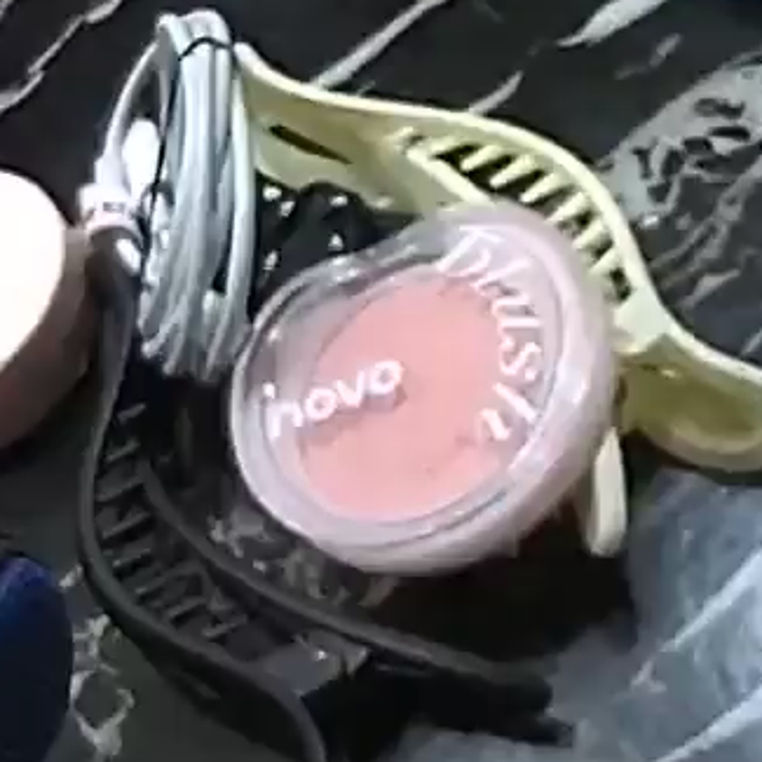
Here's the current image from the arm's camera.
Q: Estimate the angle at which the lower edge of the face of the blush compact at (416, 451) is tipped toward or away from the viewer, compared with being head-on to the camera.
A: 26° toward
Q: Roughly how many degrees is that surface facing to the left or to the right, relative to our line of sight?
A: 29° left
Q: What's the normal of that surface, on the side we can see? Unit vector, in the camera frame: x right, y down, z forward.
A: (-0.47, -0.43, -0.77)
